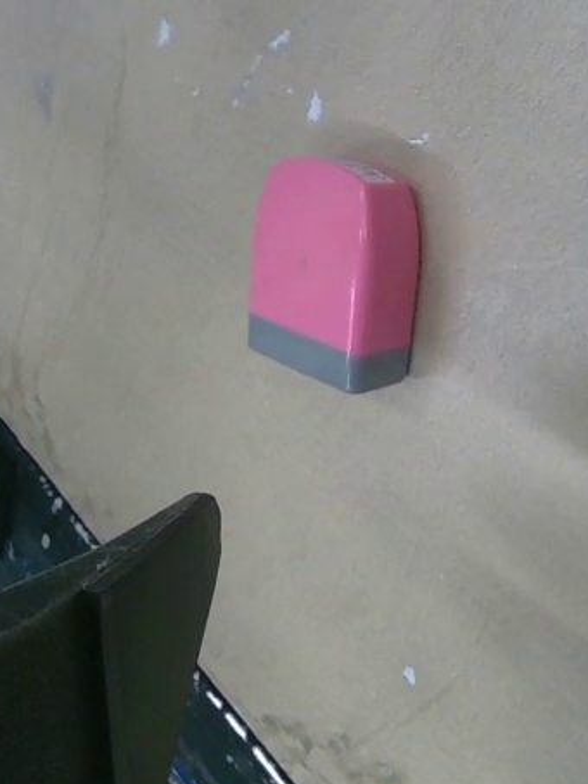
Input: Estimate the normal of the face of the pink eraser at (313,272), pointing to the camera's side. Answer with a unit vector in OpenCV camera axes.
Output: [-0.75, 0.16, -0.64]
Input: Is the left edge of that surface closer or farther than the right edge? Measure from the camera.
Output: farther
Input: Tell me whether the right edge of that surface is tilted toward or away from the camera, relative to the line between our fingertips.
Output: toward the camera
